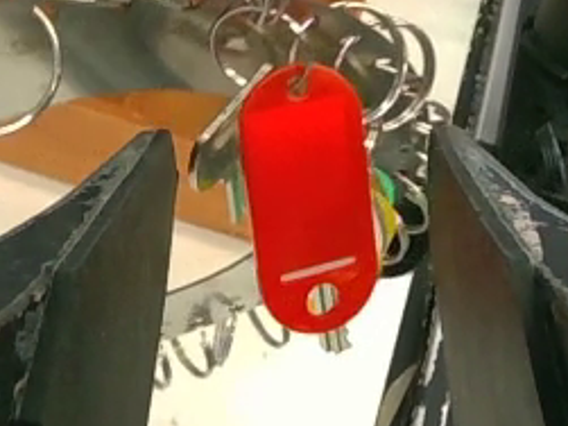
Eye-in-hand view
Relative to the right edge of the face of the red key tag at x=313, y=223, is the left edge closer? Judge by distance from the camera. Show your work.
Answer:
Normal (right, down, forward): x=0.13, y=0.42, z=-0.90
Result: yes
